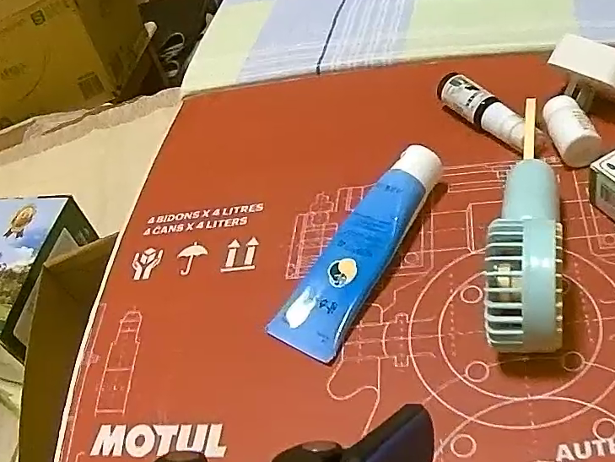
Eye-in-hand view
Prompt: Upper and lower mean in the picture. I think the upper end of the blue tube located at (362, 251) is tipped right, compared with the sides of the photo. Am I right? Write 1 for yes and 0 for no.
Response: 1

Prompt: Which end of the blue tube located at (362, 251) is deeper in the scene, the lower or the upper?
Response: Upper.

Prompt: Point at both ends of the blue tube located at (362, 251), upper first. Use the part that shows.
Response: (429, 149) and (298, 354)

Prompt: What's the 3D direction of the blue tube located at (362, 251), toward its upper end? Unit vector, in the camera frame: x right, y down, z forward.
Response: (0.55, -0.80, 0.25)

